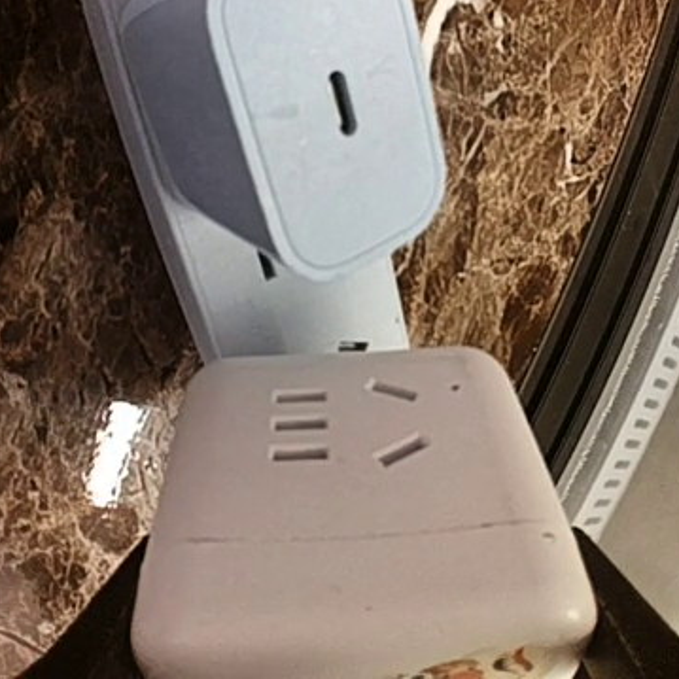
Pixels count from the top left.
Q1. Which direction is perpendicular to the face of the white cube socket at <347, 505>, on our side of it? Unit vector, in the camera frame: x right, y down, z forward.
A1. x=-0.03, y=-0.84, z=-0.55

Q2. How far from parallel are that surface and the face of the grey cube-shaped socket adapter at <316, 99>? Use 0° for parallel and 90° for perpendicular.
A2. 83°.

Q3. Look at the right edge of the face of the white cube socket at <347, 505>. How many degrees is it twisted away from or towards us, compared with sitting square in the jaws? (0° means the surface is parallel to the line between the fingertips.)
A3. 0°.

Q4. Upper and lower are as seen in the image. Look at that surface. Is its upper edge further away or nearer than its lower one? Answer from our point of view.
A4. Further away.

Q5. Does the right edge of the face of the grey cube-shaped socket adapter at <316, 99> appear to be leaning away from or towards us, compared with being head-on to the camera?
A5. Away.

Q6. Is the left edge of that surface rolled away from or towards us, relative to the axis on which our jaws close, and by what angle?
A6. 32° towards.

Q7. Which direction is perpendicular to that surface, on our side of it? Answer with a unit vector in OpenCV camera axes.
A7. x=0.50, y=0.35, z=-0.79

